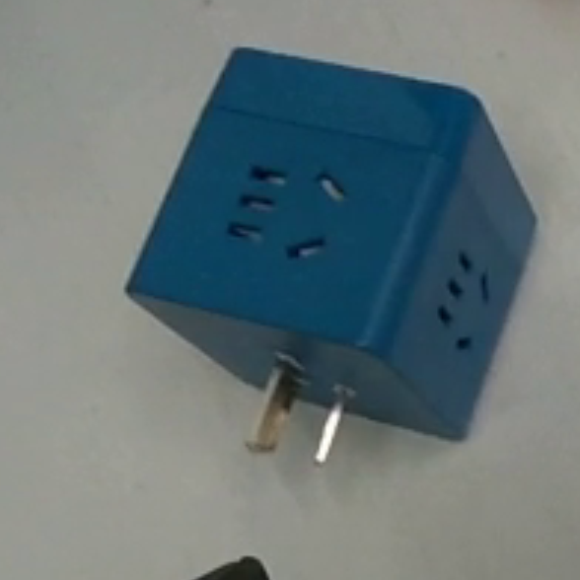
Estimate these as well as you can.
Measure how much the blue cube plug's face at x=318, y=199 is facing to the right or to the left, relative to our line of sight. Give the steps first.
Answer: Normal (right, down, forward): [-0.41, -0.40, -0.82]
Result: left by 26°
